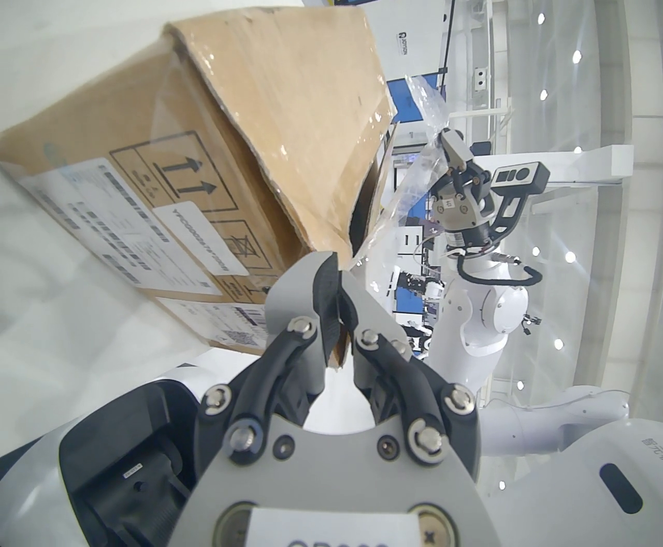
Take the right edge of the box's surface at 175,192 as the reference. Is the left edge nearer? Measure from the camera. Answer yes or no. no
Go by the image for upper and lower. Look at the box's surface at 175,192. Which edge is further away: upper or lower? the lower edge
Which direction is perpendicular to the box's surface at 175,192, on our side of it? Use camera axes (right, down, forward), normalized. x=-0.24, y=0.74, z=-0.62
